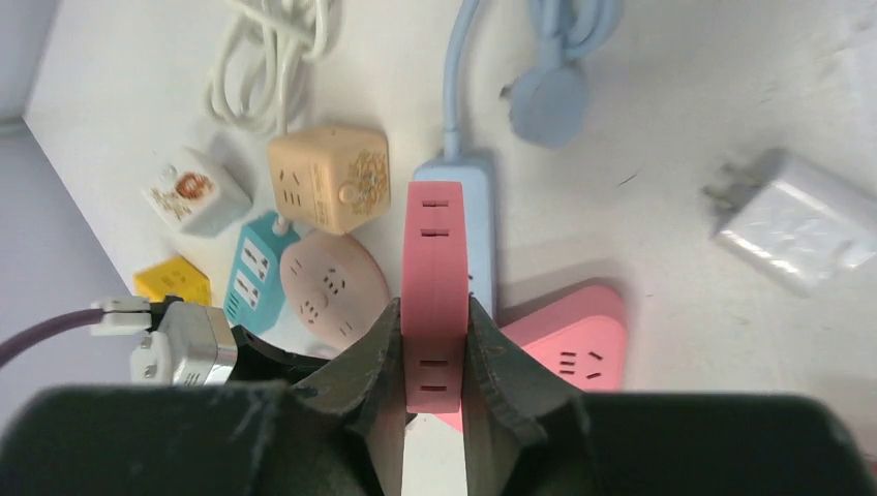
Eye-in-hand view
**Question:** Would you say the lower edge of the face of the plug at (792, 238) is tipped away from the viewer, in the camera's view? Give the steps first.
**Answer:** Normal (right, down, forward): x=-0.56, y=0.37, z=-0.74
Result: yes

